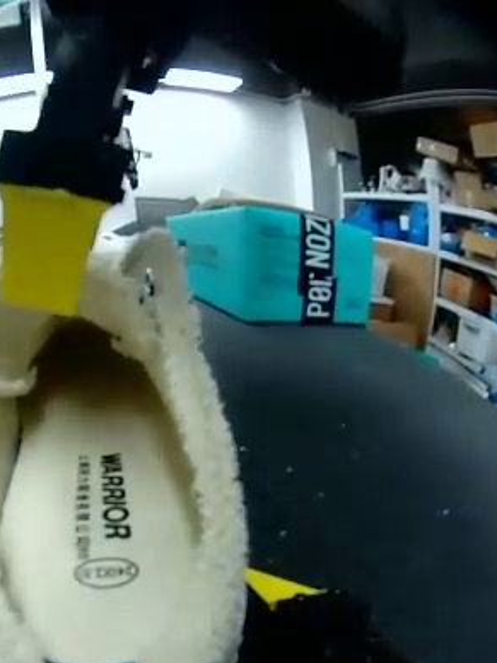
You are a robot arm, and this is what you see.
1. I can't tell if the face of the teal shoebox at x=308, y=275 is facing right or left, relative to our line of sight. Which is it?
Right
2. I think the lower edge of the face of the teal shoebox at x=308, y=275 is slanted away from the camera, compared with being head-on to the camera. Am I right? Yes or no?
Yes
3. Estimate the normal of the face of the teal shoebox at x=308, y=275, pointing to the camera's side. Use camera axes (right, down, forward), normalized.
[0.46, 0.27, -0.85]
